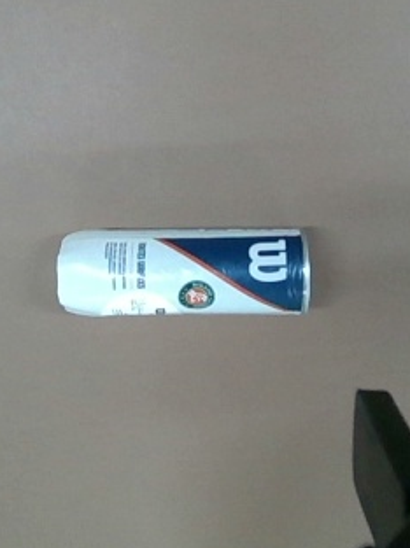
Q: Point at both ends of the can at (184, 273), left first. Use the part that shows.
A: (56, 275) and (311, 272)
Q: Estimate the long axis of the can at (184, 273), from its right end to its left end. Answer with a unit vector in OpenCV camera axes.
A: x=-1.00, y=0.01, z=0.02
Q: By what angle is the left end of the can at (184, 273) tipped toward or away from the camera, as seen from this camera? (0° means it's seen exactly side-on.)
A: 3° away
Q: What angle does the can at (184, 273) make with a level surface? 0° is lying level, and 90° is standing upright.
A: 1°
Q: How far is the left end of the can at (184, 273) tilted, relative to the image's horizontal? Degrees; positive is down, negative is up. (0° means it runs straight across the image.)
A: 1
